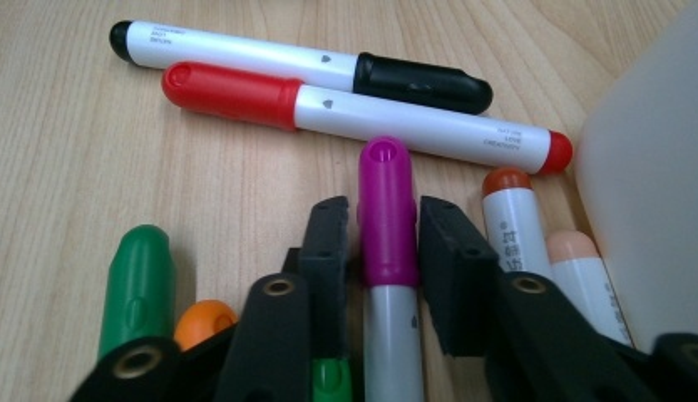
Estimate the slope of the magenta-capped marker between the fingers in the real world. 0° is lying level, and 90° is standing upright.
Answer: 2 degrees
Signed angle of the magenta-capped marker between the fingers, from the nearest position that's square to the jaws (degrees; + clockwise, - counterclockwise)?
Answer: -1
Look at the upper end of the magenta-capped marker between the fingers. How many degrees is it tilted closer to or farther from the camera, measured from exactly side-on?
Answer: 20 degrees farther from the camera
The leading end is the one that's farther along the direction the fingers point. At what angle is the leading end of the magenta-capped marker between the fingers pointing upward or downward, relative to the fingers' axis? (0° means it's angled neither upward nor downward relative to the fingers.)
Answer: 51 degrees upward
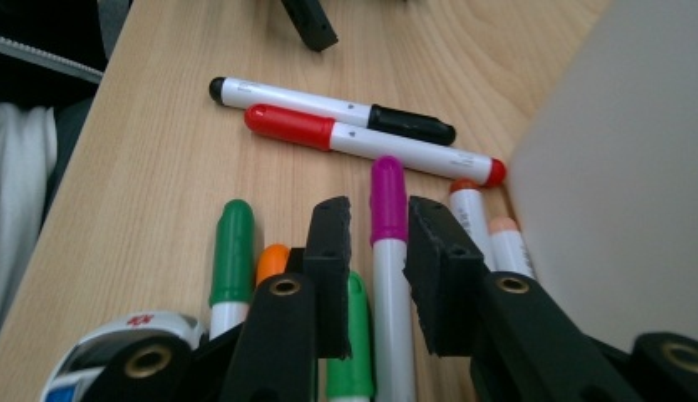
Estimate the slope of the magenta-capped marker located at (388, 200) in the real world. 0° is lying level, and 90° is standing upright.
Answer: 1 degree
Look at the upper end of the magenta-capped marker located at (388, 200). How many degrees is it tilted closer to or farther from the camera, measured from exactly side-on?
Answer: 31 degrees farther from the camera
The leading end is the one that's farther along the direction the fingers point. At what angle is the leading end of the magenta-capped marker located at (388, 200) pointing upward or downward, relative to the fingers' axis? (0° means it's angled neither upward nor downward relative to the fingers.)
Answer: 42 degrees upward
